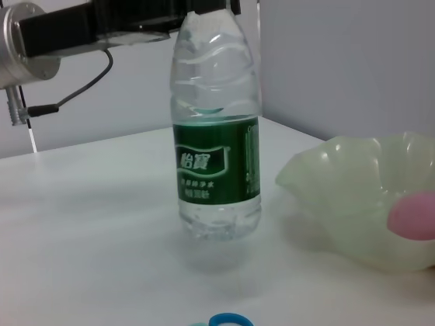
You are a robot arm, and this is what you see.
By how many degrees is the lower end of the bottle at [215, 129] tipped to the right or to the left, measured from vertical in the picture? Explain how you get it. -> Ends: lower [218, 240]; upper [213, 10]
Result: To the right by 1 degree
